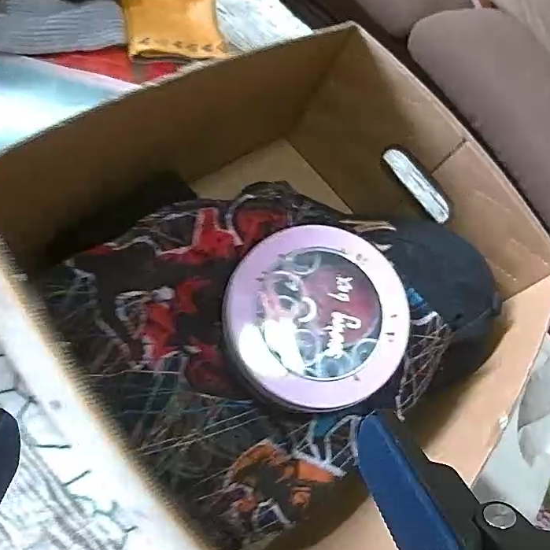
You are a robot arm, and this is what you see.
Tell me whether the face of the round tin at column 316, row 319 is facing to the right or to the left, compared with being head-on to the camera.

Right.

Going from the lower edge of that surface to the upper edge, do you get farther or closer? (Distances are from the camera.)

Farther.

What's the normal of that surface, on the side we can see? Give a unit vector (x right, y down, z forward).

[0.15, -0.33, -0.93]

